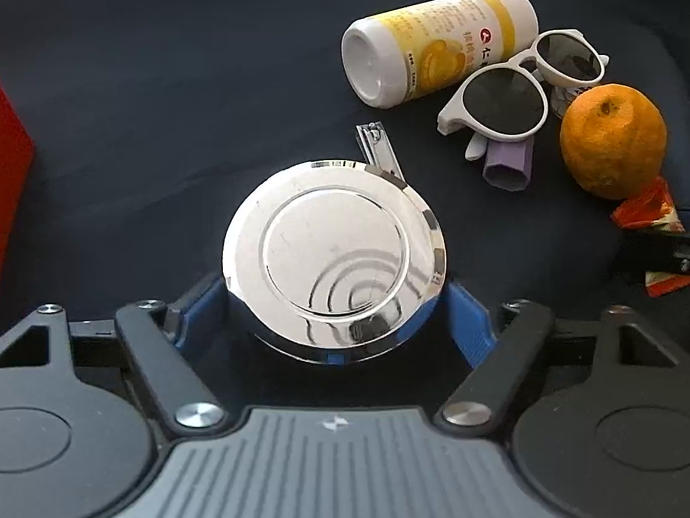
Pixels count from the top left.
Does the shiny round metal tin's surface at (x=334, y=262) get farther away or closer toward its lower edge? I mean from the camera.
closer

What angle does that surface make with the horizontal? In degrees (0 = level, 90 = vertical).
4°

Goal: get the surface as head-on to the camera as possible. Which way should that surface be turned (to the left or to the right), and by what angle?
turn it to the left by 2°

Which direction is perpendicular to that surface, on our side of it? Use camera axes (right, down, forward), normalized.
[0.05, -0.37, -0.93]

